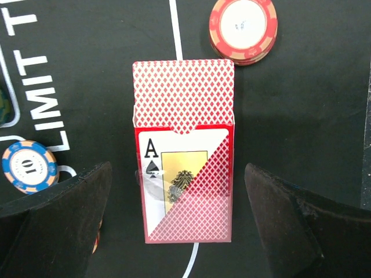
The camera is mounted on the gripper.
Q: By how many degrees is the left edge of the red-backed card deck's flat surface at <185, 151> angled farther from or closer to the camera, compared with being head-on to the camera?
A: farther by 1 degree
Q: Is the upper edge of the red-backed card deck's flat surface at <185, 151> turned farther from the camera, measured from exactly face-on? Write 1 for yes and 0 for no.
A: 0
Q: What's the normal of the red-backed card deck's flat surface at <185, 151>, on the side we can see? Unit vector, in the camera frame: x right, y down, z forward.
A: x=-0.01, y=0.22, z=-0.98
